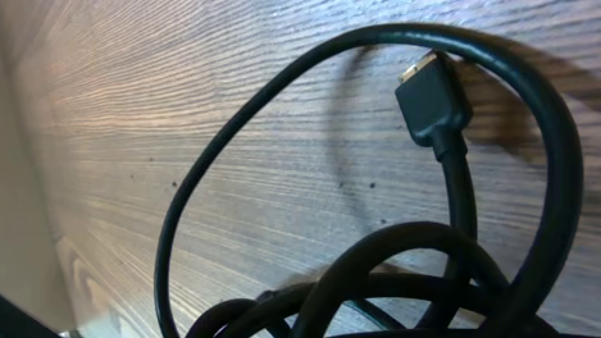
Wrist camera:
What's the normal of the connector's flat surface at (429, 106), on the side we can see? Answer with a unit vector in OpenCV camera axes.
[-0.74, 0.07, -0.67]
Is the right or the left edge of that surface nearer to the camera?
The right edge
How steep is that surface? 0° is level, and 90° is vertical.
8 degrees
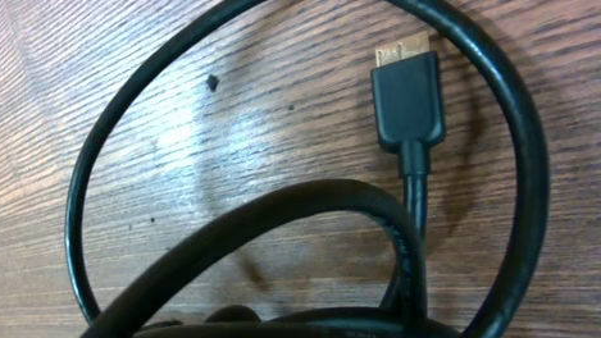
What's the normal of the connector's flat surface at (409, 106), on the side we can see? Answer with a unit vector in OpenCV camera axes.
[-0.33, 0.03, -0.94]
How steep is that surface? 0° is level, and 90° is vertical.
6 degrees
